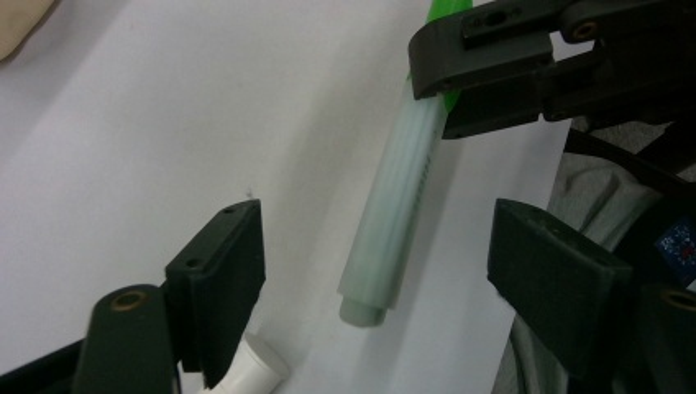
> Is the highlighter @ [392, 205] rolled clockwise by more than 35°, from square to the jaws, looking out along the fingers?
no
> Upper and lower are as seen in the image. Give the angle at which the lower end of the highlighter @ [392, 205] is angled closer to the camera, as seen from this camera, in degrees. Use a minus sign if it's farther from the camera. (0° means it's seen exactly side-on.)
14
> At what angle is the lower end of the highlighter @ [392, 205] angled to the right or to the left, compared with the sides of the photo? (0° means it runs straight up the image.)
to the left by 16°
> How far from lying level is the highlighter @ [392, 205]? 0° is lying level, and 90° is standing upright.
5°
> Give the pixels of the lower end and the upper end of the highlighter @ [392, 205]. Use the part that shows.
[356, 326] and [428, 82]
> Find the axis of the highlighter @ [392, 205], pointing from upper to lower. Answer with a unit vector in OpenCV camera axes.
(-0.30, 0.93, -0.20)
